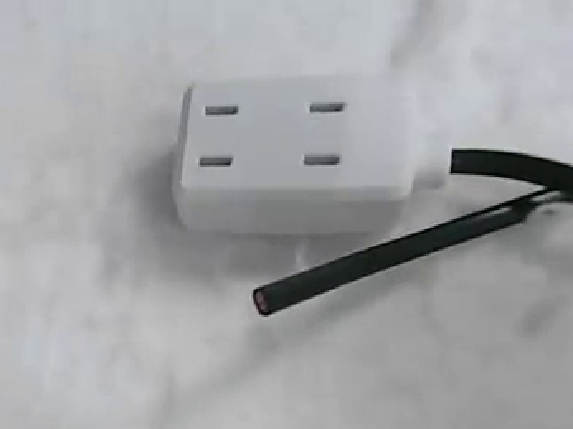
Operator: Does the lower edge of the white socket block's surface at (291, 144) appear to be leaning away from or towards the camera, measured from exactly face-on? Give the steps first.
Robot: Normal (right, down, forward): (0.04, -0.39, -0.92)
Result: Towards the camera.
